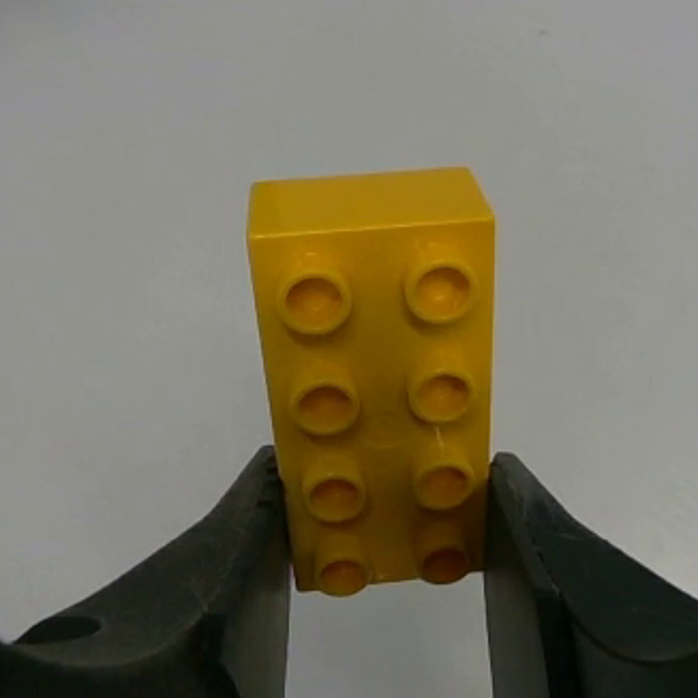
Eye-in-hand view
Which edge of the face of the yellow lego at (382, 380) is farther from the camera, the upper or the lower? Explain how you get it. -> Normal (right, down, forward): (0.07, 0.49, -0.87)
Result: lower
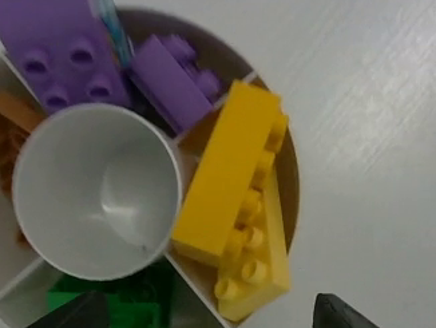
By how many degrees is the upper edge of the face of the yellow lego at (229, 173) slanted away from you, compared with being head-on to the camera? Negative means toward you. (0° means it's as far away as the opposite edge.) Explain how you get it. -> Normal (right, down, forward): (0.01, -0.31, -0.95)
Result: 17
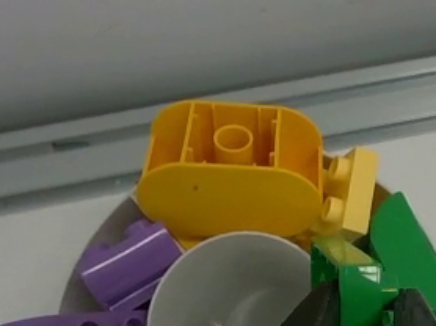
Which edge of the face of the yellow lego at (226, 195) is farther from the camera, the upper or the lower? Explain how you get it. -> Normal (right, down, forward): (-0.23, 0.70, -0.67)
Result: lower
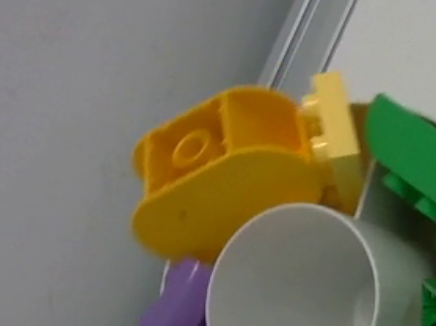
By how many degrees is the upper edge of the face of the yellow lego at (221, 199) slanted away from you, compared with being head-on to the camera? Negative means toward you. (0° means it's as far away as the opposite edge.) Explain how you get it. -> Normal (right, down, forward): (-0.13, 0.54, -0.83)
Result: -36
